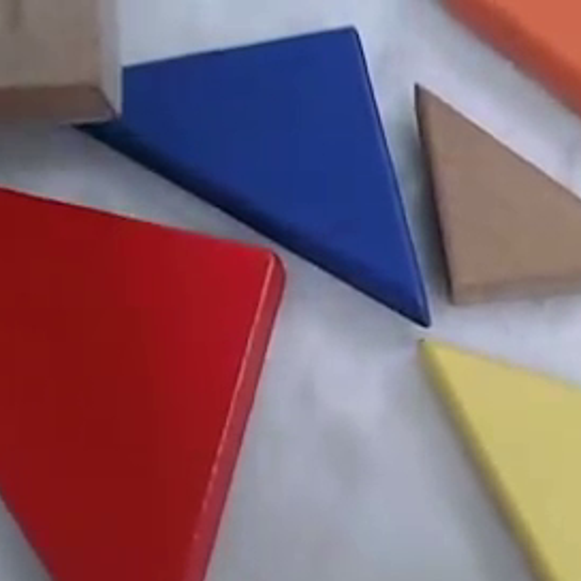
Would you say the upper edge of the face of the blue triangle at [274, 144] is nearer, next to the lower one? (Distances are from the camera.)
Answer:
nope
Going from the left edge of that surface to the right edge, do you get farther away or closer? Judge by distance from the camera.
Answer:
closer
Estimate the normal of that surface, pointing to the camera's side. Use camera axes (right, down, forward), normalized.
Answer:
x=-0.14, y=-0.27, z=-0.95
